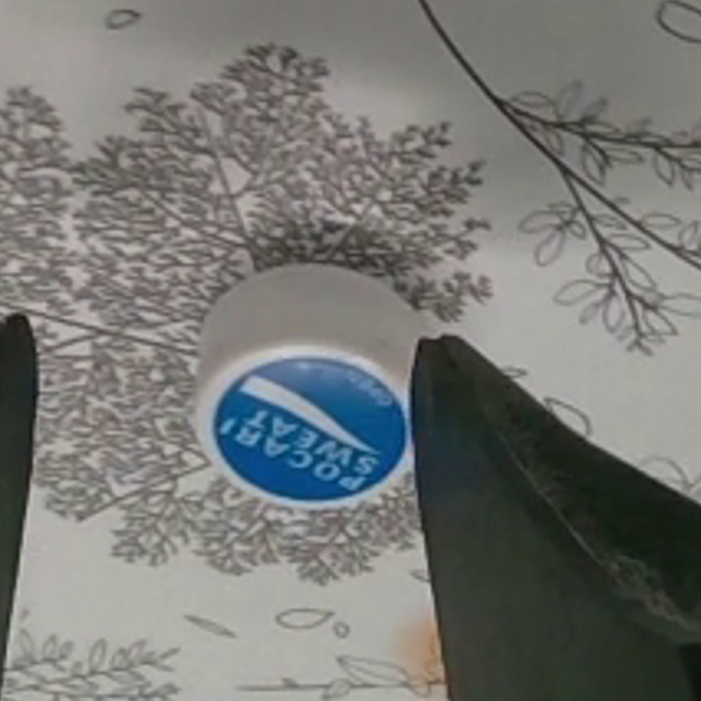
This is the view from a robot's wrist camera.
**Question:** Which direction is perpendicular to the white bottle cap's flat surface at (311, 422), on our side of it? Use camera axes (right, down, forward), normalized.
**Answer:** (0.00, 0.65, -0.76)

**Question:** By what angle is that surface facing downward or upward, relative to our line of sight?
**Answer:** Down by 43 degrees

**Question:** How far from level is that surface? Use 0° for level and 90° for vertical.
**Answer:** 1 degree

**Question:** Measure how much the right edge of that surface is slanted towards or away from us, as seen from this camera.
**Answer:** Towards by 2 degrees

